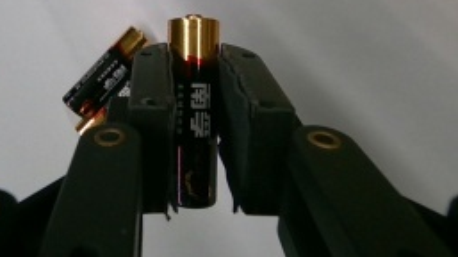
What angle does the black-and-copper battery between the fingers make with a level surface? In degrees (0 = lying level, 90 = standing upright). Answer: 8°
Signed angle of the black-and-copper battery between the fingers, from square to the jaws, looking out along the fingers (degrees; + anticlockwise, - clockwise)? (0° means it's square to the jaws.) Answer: -1
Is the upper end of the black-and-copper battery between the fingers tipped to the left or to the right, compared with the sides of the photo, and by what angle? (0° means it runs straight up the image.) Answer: 0°
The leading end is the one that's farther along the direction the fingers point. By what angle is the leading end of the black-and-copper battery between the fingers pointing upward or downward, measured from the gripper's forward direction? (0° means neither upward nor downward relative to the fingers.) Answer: 61° up
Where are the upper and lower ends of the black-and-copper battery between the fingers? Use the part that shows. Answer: 195,15 and 195,207
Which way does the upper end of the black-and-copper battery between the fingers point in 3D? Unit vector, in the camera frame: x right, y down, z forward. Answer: x=0.00, y=-1.00, z=-0.02
